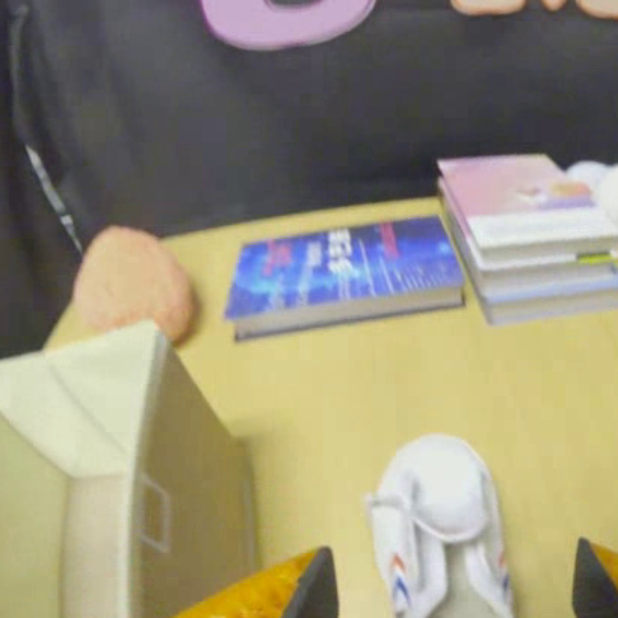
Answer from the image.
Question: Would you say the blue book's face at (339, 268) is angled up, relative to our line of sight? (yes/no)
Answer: yes

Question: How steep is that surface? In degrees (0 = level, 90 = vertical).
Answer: 2°

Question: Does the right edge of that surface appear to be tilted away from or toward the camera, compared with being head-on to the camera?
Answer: toward

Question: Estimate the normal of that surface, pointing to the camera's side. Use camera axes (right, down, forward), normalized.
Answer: x=-0.22, y=-0.76, z=-0.61

